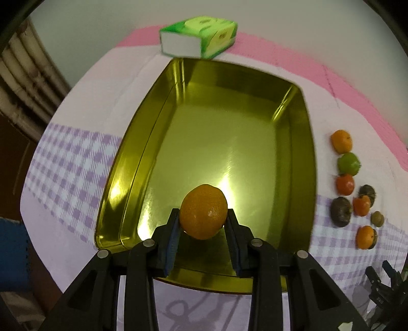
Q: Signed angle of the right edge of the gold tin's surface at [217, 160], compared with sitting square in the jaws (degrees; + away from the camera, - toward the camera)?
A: 1
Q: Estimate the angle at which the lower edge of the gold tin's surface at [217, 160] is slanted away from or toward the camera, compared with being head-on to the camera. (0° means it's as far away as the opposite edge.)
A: 22 degrees toward
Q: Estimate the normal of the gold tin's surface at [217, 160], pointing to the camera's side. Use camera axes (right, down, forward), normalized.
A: [0.04, -0.34, -0.94]
